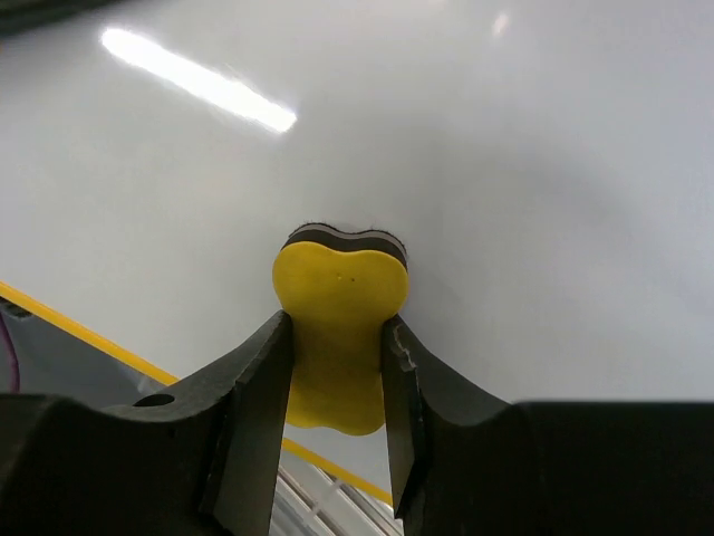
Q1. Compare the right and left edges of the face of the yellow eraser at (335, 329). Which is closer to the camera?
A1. Right

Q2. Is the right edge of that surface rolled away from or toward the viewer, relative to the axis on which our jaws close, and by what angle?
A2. 4° toward

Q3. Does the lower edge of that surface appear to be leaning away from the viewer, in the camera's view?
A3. Yep

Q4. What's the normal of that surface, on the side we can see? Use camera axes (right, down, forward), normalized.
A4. [-0.08, 0.42, -0.90]

